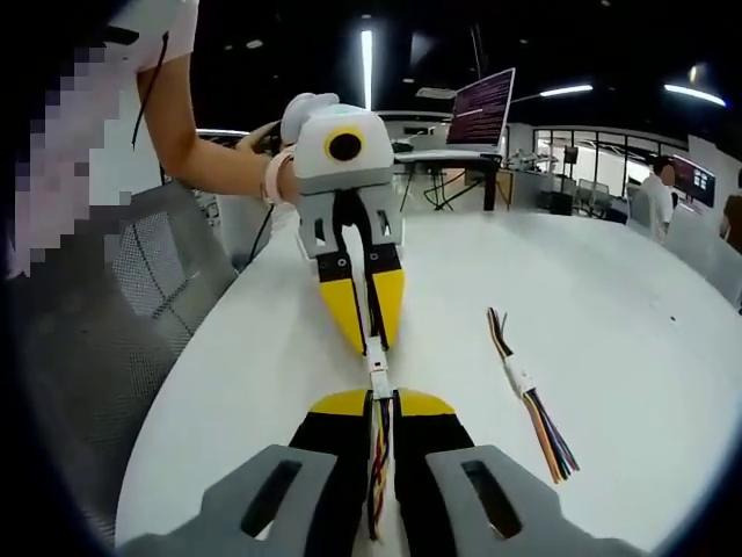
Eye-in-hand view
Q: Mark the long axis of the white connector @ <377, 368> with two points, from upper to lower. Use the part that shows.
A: <371, 337> and <383, 399>
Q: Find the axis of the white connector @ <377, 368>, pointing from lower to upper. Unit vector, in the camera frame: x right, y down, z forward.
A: (-0.13, -0.60, 0.79)
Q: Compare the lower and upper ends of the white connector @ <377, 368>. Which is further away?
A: Upper.
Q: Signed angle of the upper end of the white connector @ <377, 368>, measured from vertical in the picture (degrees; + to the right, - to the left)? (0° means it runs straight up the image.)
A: -11
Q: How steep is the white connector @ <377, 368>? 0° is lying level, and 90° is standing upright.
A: 10°.
